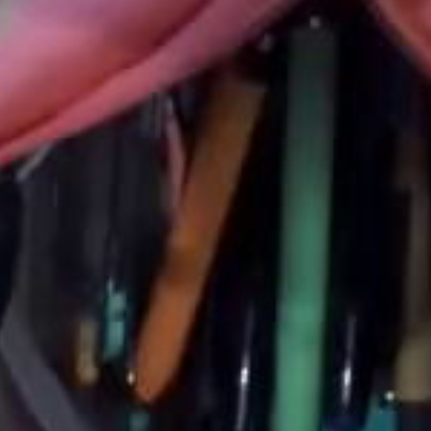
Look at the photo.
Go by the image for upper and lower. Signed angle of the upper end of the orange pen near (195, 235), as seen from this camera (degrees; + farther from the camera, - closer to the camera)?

-20

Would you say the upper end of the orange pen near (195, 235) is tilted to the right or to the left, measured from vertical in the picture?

Right

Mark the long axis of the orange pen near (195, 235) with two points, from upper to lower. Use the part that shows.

(243, 73) and (145, 401)

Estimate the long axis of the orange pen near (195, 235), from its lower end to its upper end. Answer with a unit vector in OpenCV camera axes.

(0.27, -0.91, -0.30)

